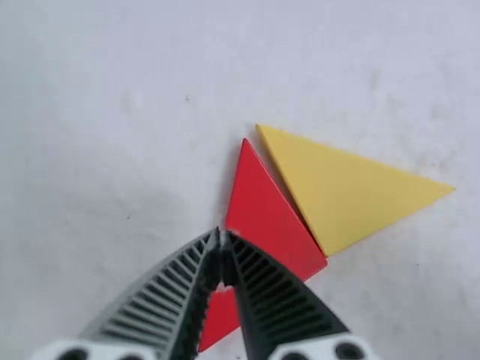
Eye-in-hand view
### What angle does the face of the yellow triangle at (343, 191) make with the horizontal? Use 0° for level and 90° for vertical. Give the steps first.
Normal (right, down, forward): (0.01, -0.12, -0.99)
Up: (0.04, -0.09, -1.00)
Result: 2°

